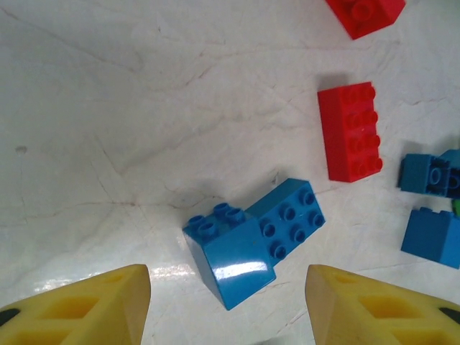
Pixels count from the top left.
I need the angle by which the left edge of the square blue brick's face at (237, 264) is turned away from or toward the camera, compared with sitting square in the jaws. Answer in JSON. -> {"direction": "toward", "degrees": 25}
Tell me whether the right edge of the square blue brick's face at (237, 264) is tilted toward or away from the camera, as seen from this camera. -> Away.
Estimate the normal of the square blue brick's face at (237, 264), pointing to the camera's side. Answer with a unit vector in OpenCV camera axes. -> [0.44, 0.05, -0.90]
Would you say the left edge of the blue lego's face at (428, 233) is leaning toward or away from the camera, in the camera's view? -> Away.
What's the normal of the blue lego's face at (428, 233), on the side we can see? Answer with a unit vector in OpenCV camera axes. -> [-0.85, -0.27, -0.45]
